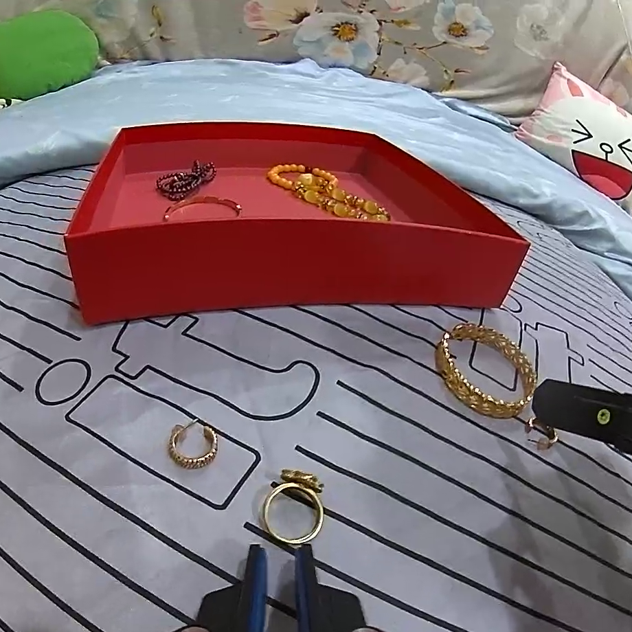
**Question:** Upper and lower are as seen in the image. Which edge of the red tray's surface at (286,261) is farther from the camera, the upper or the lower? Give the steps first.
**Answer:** Normal (right, down, forward): (0.27, 0.64, -0.72)
Result: lower

